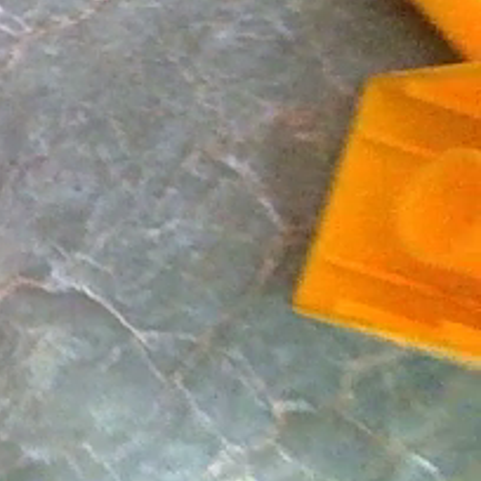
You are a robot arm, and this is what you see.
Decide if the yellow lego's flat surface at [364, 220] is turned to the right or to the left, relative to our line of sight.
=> To the left
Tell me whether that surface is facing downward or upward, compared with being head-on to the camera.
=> Upward
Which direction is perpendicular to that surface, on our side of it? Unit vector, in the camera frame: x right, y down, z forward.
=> (-0.66, -0.28, -0.69)
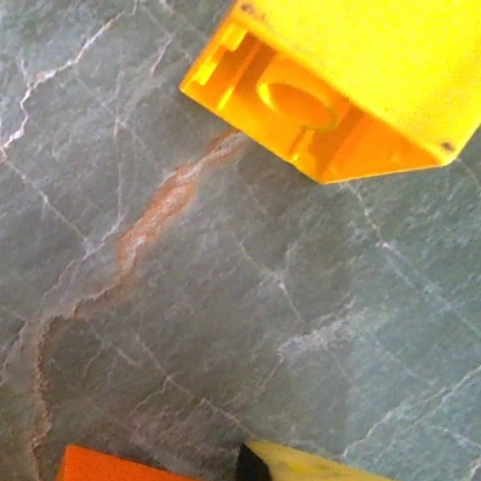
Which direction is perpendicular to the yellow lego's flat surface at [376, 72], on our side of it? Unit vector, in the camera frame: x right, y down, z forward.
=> (0.29, 0.08, -0.96)
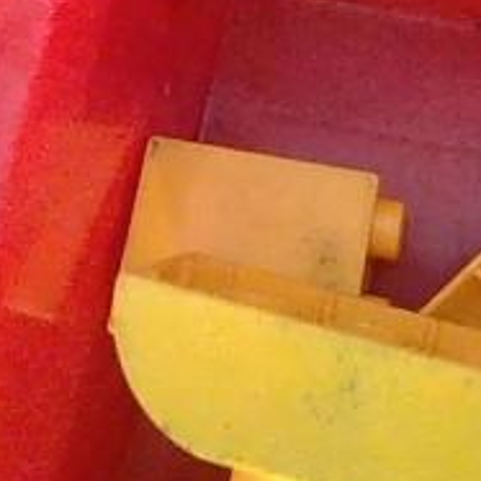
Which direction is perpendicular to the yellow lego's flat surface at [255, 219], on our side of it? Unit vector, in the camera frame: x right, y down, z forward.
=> (-0.10, -0.12, -0.99)
